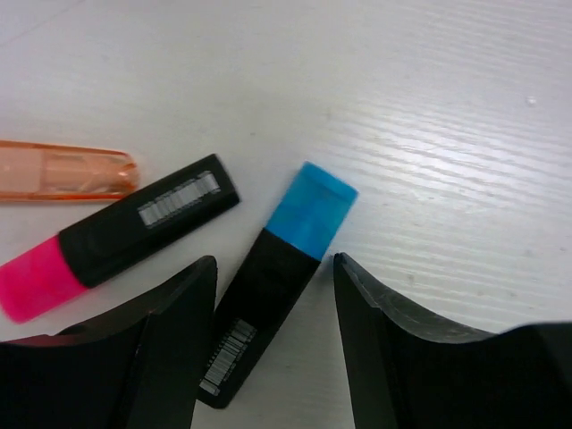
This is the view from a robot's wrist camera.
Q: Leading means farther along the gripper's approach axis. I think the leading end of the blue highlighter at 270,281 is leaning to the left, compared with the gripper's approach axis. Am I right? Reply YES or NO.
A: NO
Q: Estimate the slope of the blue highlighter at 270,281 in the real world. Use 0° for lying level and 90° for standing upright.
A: 3°
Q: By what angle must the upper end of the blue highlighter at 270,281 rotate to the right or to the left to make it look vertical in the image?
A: Turn it 28° to the left
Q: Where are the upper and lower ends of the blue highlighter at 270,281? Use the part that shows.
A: 328,172 and 205,403
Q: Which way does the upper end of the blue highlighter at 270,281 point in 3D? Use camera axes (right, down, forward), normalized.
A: (0.47, -0.88, -0.04)
